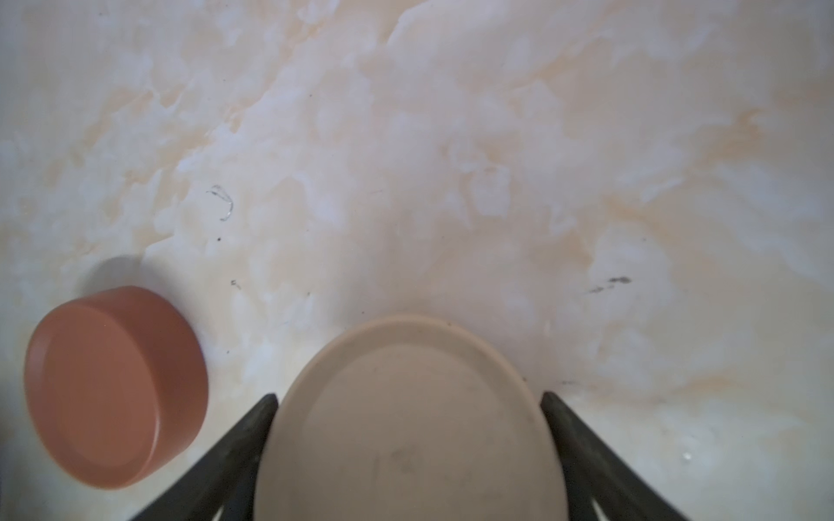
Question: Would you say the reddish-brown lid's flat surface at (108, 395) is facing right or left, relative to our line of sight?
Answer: left

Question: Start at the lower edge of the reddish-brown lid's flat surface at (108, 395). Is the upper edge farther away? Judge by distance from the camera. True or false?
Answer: false

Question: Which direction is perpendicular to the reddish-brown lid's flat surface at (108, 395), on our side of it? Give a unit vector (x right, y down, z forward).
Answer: (-0.16, 0.17, -0.97)

